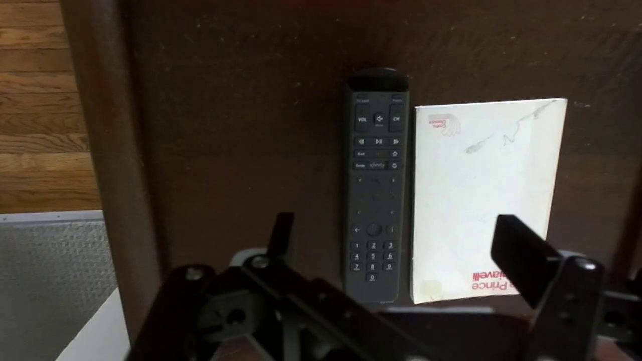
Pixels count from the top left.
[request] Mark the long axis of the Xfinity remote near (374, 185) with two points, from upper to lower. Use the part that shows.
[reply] (379, 68) and (370, 303)
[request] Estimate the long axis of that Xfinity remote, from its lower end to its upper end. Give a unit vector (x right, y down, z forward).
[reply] [-0.01, -0.95, -0.32]
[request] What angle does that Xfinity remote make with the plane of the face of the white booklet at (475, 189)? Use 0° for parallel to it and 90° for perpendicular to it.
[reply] 1 deg
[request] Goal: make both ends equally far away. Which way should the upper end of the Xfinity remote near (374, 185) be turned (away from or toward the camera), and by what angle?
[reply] turn it 21 deg away from the camera
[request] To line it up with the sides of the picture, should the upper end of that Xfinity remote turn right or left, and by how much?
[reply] turn it 2 deg left
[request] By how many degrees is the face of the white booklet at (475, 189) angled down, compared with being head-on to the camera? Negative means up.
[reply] 20
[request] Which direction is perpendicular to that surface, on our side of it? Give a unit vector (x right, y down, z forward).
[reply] [0.03, 0.30, -0.95]
